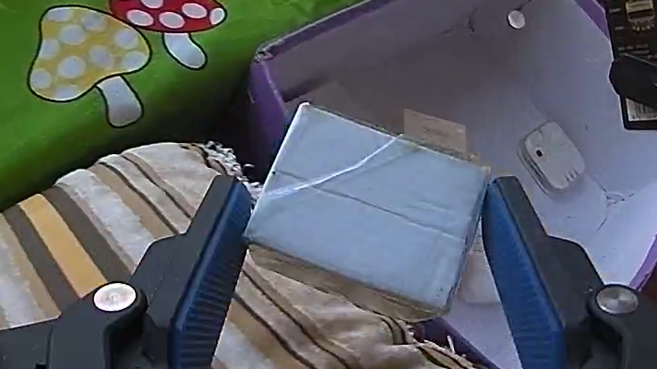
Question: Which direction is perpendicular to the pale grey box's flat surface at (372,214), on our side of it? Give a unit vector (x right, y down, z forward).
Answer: (0.03, -0.32, -0.95)

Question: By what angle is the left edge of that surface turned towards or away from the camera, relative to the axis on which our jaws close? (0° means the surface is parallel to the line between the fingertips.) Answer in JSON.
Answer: {"direction": "towards", "degrees": 4}

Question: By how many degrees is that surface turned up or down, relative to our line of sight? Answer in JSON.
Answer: {"direction": "up", "degrees": 16}

